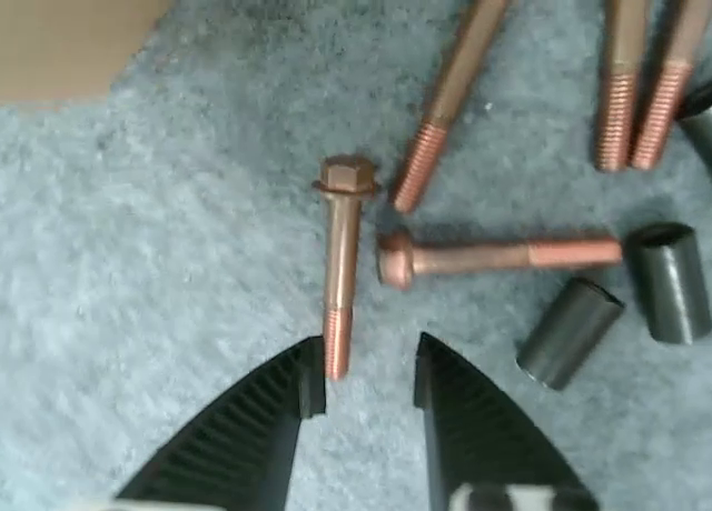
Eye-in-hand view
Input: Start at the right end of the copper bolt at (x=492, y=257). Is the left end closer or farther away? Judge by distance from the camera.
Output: closer
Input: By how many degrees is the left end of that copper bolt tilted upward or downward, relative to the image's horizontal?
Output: 3° down
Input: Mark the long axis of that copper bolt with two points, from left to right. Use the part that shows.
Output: (x=378, y=263) and (x=621, y=250)
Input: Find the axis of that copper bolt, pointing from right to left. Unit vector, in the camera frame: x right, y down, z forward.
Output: x=-1.00, y=0.05, z=-0.08
